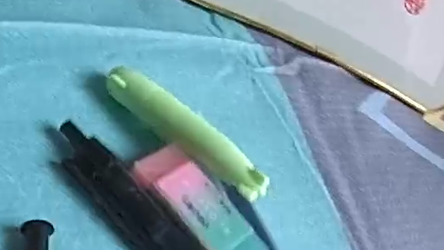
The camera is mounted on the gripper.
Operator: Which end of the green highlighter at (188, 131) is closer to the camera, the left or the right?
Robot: the right end
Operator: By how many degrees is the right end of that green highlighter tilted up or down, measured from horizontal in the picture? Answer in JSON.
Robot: {"direction": "down", "degrees": 39}
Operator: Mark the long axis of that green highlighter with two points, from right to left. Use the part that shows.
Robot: (262, 195) and (110, 71)
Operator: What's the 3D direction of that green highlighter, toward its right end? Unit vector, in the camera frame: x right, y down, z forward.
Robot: [0.76, 0.60, -0.26]
